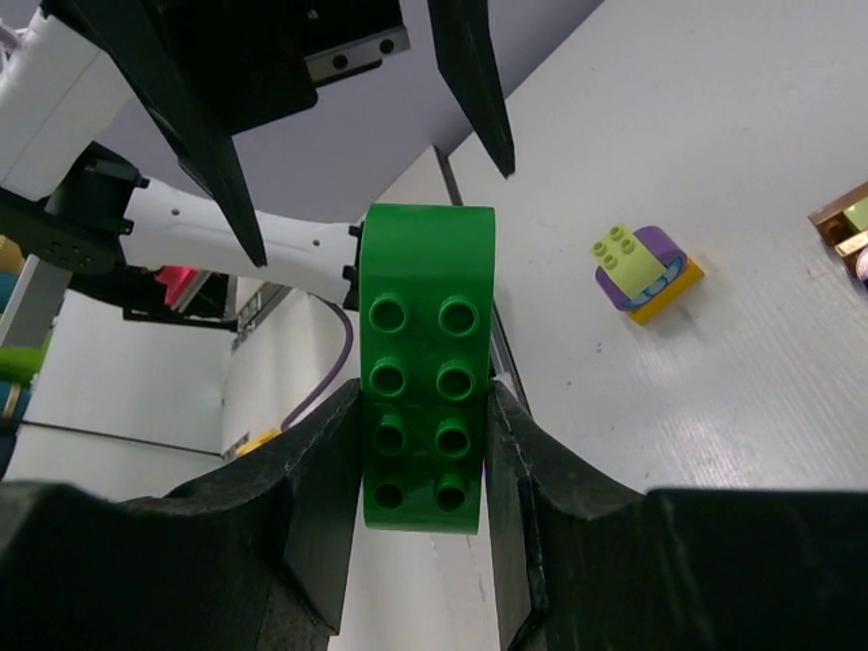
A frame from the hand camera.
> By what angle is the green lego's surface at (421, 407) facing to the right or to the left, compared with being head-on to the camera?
to the left by 4°
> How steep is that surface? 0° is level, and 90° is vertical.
56°
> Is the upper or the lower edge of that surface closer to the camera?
the upper edge
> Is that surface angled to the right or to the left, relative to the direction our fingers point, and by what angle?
to the left by 1°
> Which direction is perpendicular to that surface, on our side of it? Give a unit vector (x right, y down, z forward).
x=-0.04, y=0.19, z=-0.98
